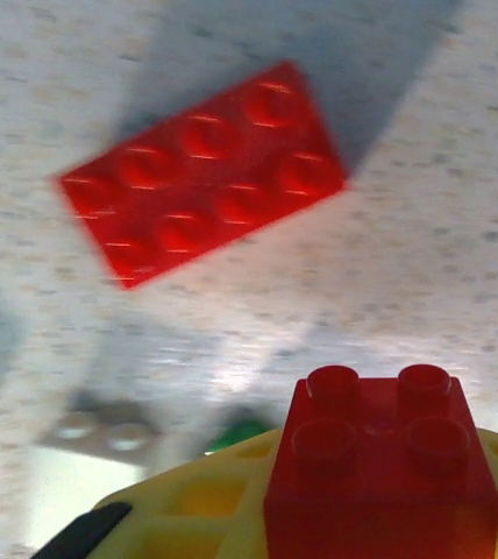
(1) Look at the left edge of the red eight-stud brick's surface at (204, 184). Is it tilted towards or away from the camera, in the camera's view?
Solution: away from the camera
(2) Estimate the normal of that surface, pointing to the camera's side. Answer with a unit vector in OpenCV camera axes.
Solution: [-0.23, 0.29, -0.93]
